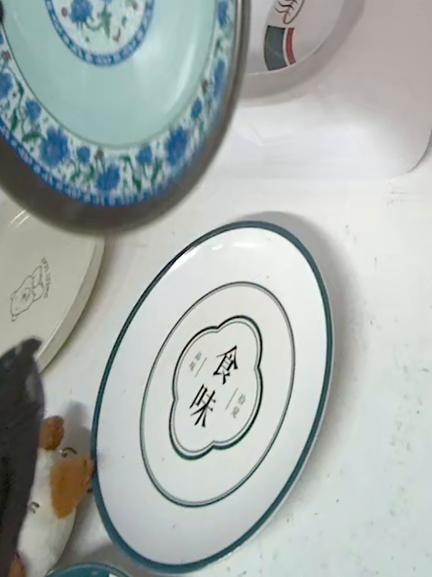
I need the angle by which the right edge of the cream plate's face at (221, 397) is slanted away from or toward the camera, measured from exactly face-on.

40° toward

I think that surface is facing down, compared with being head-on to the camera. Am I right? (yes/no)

no

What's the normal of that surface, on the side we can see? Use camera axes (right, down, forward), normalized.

(-0.62, -0.35, -0.70)

